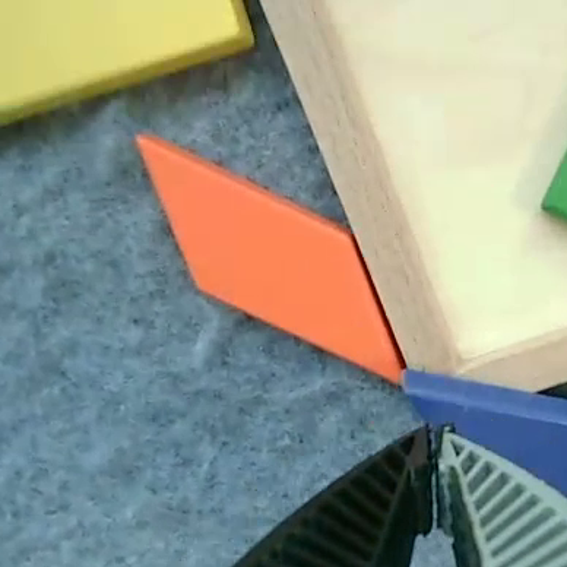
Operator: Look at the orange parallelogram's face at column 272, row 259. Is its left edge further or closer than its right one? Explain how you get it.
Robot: Normal (right, down, forward): x=-0.32, y=0.14, z=-0.93
Result: Further
